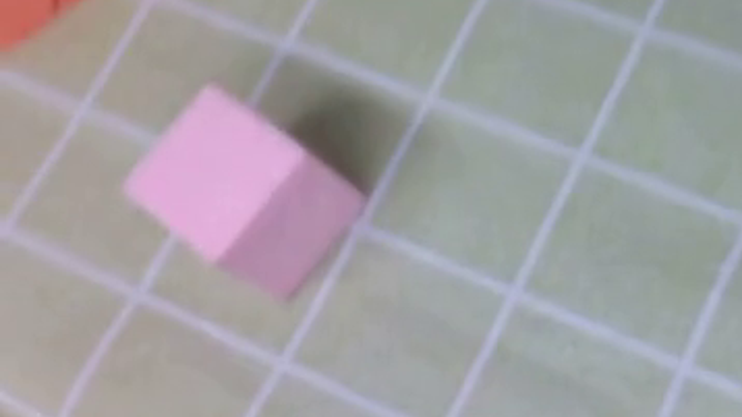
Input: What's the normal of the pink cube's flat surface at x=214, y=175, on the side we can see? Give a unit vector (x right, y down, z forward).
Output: [-0.34, -0.33, -0.88]
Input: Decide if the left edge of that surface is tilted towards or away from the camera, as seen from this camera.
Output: Away.
